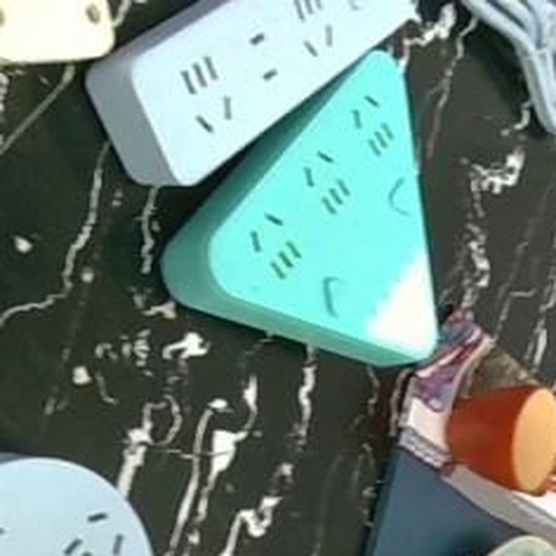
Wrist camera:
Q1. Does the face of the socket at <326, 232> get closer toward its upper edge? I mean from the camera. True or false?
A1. false

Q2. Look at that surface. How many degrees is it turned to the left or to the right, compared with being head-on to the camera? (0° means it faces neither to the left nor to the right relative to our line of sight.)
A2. right by 45°

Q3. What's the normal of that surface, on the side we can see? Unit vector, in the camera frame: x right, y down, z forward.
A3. [0.66, -0.13, -0.74]

